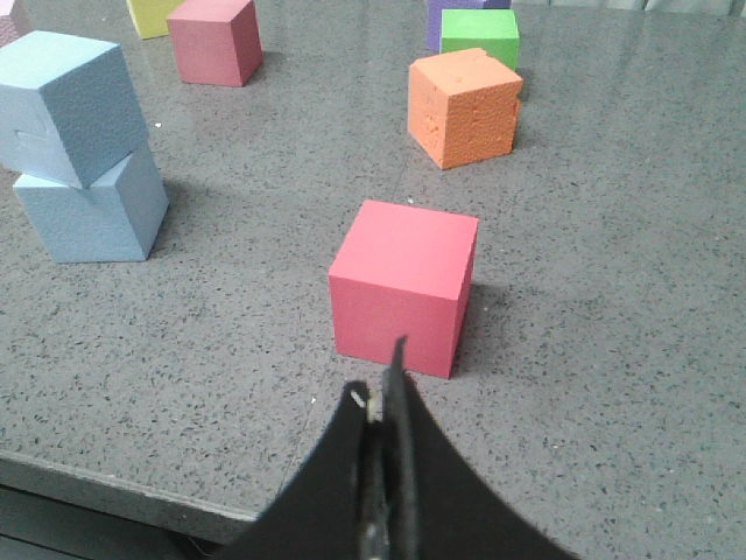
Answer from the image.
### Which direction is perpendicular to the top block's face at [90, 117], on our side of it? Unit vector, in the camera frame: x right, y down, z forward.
x=0.92, y=0.27, z=-0.30

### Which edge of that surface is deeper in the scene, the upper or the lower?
Lower.

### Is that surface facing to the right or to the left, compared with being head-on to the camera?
Right.

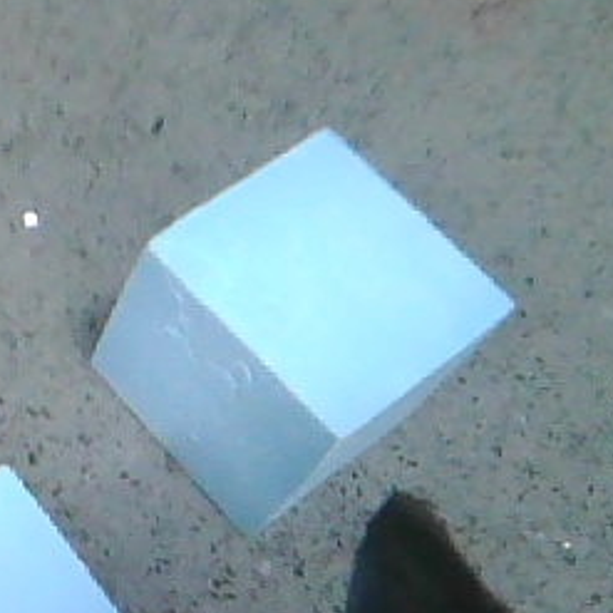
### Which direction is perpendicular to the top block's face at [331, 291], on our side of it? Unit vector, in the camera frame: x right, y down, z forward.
x=0.34, y=-0.53, z=-0.78

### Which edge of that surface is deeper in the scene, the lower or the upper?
Upper.

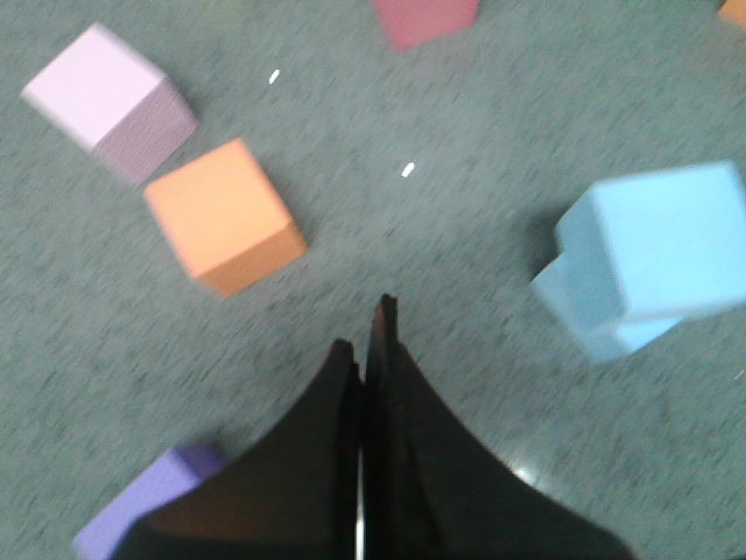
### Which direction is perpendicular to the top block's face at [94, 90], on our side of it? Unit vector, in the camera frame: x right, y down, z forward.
x=-0.05, y=-0.24, z=-0.97

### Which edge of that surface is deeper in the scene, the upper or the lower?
Upper.

